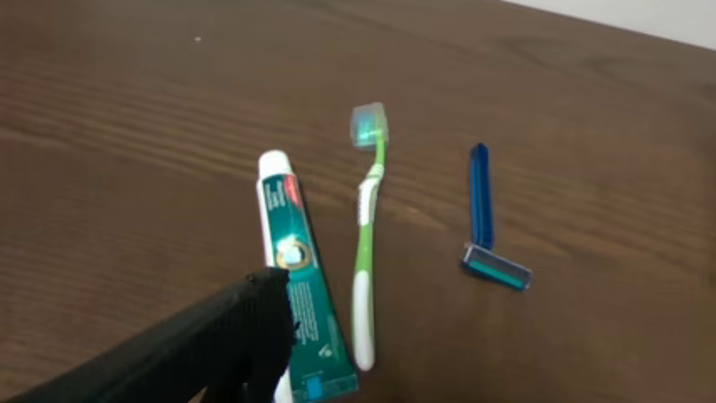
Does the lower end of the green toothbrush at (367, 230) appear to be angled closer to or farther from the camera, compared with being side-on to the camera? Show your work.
Ends: lower (358, 371); upper (375, 103)
Axis, upper to lower (right, down, forward): (-0.04, 0.70, -0.71)
Result: closer to the camera

